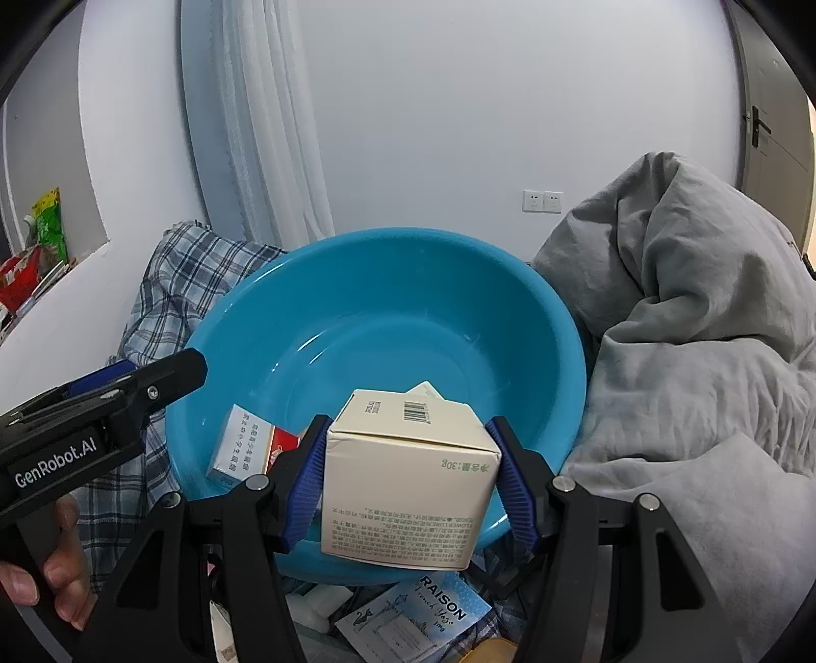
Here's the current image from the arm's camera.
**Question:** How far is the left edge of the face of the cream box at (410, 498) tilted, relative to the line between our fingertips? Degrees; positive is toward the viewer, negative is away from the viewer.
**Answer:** 0

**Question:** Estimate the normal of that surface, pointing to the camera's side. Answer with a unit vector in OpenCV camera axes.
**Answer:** [0.01, -0.01, -1.00]

